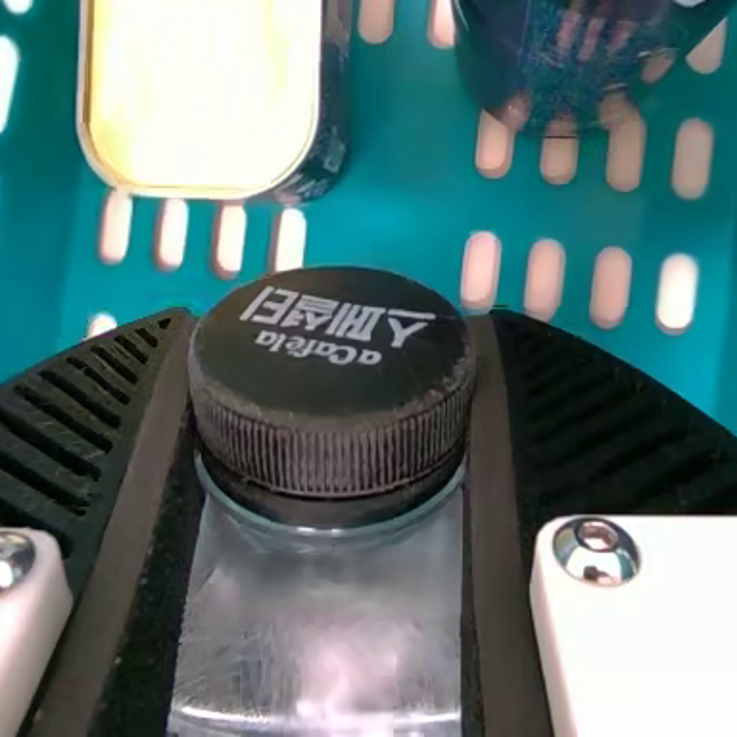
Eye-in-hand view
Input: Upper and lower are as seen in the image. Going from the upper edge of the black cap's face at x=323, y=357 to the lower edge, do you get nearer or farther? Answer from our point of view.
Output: nearer
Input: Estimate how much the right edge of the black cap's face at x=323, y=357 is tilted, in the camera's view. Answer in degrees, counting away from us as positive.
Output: -5
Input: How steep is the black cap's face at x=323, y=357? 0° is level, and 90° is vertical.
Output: 59 deg
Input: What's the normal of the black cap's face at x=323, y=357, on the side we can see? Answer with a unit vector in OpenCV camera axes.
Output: (-0.02, -0.77, -0.63)
